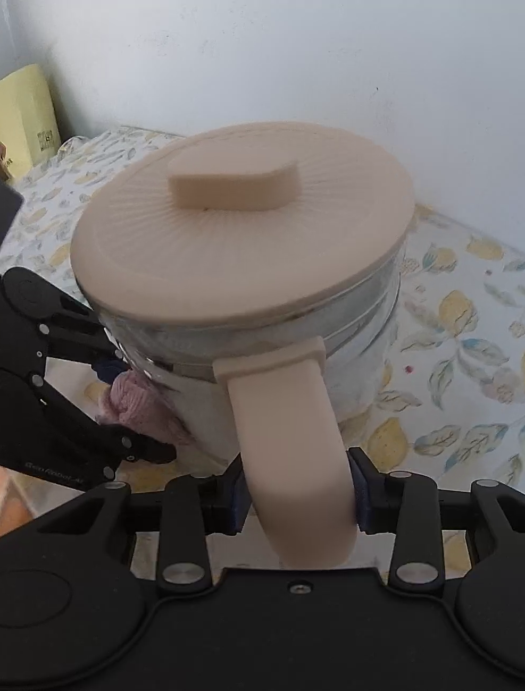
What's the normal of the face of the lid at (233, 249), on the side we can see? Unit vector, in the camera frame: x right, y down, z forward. x=-0.18, y=-0.52, z=-0.84
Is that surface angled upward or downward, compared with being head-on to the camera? upward
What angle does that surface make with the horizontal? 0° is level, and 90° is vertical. 4 degrees
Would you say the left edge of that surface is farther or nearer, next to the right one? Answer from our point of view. farther
